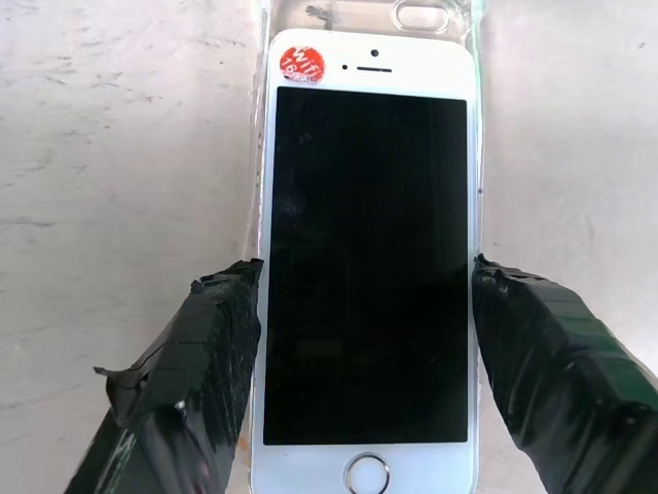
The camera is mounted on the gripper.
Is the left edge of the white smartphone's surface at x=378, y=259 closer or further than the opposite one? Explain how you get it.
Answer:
Normal (right, down, forward): [0.10, -0.10, -0.99]
Result: Closer
